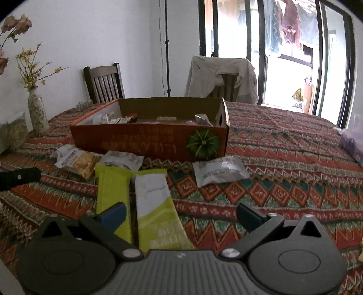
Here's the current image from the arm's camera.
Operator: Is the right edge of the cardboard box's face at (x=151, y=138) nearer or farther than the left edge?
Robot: nearer
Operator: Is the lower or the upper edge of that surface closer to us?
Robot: upper
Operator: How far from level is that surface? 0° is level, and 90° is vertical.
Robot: 88°
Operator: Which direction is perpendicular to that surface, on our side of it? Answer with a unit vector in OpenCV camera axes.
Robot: x=-0.18, y=0.52, z=-0.84
